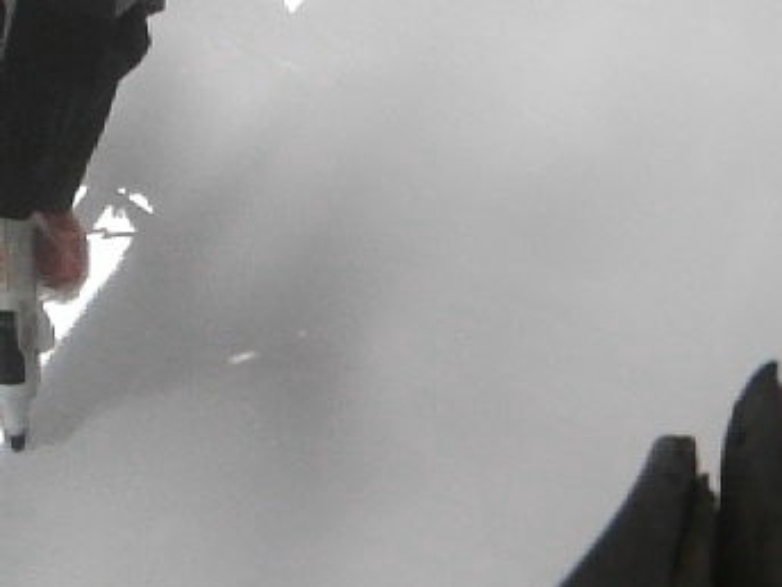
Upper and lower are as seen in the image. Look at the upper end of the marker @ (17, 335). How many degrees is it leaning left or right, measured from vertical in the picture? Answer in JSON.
{"direction": "none", "degrees": 0}
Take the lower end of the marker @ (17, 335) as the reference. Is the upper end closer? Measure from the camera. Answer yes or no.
yes
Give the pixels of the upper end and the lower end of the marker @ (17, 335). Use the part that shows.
(18, 219) and (17, 451)
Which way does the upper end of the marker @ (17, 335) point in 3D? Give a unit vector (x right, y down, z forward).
(0.15, -0.81, -0.57)
